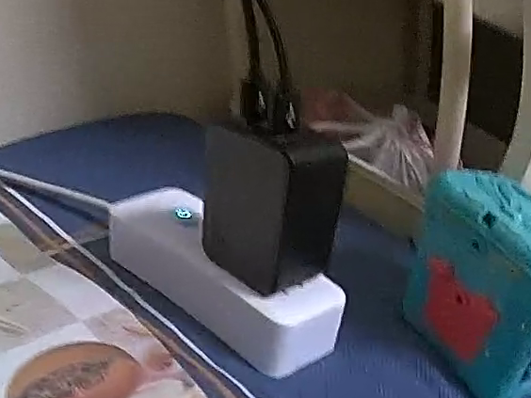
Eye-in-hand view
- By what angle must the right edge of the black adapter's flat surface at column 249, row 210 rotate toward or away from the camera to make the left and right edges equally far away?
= Turn it away from the camera by 41 degrees.
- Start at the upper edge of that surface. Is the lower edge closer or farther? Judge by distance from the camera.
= Farther.
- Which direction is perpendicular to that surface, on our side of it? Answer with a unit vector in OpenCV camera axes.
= (-0.61, 0.25, -0.75)
